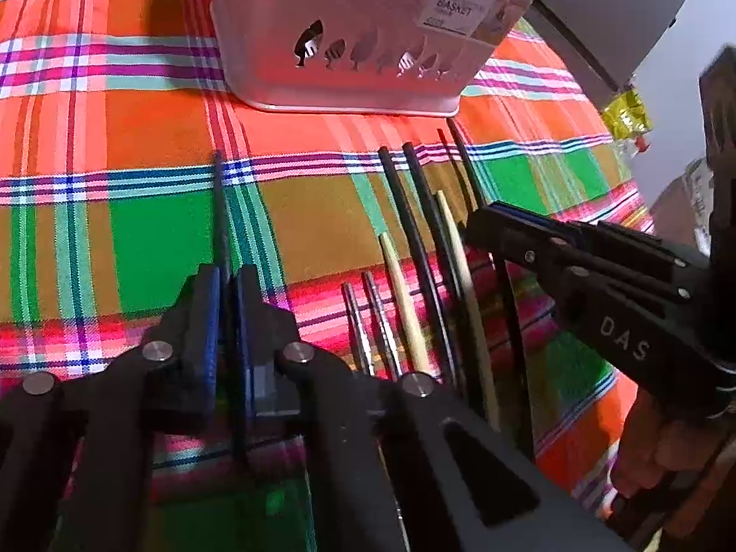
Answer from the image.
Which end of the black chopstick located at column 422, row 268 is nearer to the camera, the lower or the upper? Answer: lower
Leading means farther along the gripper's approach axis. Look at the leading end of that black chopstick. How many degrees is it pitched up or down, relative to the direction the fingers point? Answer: up by 43°
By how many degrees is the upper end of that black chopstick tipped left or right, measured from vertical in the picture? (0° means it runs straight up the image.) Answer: left by 17°
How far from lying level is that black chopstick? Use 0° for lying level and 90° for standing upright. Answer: 2°
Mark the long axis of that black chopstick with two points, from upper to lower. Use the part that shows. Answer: column 380, row 147 and column 453, row 391
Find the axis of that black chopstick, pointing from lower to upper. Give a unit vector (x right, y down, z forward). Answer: x=-0.27, y=-0.94, z=0.21
